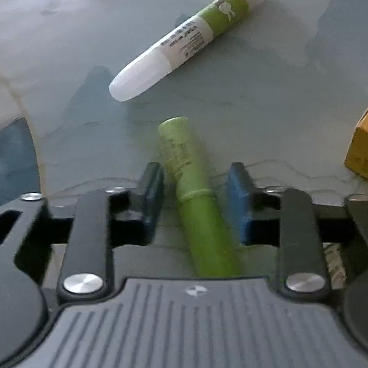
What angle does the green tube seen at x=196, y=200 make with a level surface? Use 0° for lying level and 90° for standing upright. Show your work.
Ends: upper x=172, y=118; lower x=220, y=281
Axis, lower to upper (right, down, forward): x=-0.22, y=-0.84, z=0.50
Up: x=0.02, y=-0.40, z=-0.91
Result: 7°.
